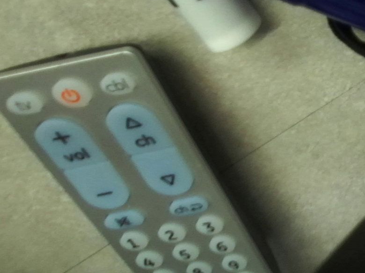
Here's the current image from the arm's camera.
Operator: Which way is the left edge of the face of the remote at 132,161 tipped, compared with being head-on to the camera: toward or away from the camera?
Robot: Away from the camera.
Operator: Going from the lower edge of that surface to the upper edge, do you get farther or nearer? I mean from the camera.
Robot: Nearer.
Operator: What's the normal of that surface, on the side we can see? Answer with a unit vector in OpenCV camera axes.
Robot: x=-0.26, y=0.66, z=-0.71
